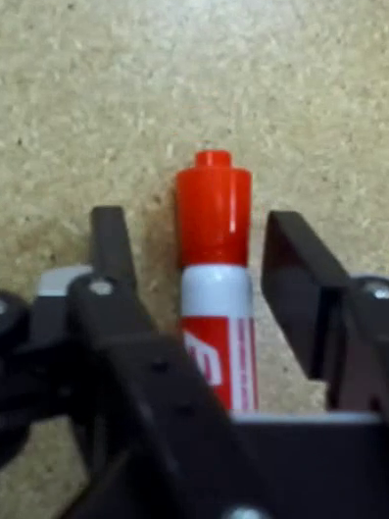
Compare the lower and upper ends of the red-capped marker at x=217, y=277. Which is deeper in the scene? Upper
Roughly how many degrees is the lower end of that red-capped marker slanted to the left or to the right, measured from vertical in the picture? 4 degrees right
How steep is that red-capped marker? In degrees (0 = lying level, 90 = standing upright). 4 degrees
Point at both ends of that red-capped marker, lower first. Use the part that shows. x=227, y=411 and x=208, y=150
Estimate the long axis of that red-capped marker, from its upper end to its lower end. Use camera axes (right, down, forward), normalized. (0.05, 0.99, -0.16)
